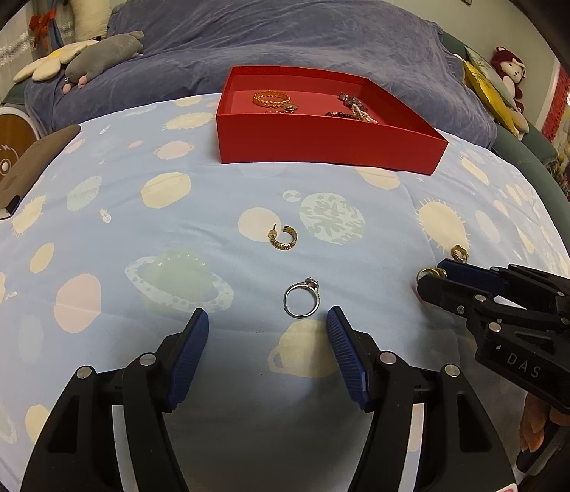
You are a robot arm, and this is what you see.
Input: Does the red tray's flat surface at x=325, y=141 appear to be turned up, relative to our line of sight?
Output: nope
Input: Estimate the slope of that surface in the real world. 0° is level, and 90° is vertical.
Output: 90°
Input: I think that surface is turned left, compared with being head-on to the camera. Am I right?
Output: nope
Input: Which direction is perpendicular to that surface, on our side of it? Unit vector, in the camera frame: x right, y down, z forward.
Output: x=0.12, y=0.82, z=-0.56
